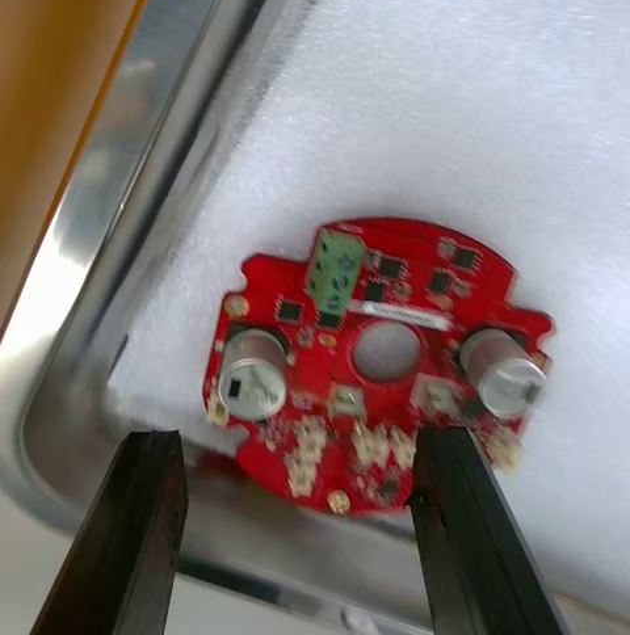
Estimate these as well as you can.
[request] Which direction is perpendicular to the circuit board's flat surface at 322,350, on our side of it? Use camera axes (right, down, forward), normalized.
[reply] [0.07, 0.45, -0.89]
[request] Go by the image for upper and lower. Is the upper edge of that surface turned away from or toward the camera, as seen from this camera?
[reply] Toward.
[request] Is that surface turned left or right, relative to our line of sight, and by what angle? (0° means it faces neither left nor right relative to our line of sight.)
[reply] Right by 6 degrees.
